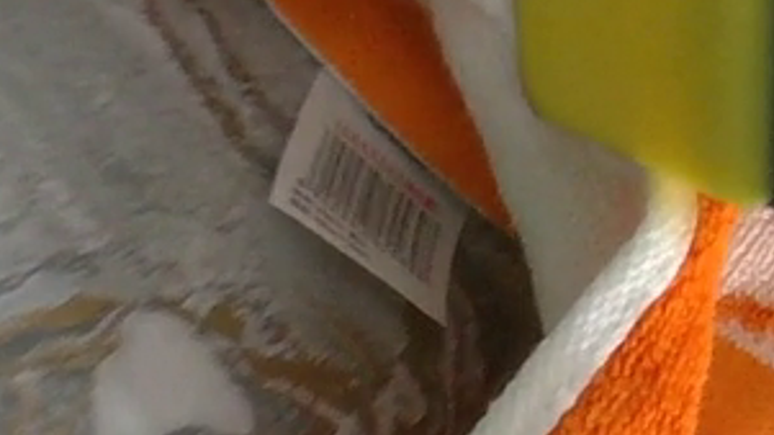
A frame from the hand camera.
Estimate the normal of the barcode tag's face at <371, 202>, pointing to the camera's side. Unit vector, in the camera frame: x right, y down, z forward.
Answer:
x=0.55, y=-0.23, z=-0.80
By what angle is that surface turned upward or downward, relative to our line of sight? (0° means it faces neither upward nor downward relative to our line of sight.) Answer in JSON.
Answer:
{"direction": "up", "degrees": 17}
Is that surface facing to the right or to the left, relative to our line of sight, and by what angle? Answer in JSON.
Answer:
{"direction": "right", "degrees": 34}
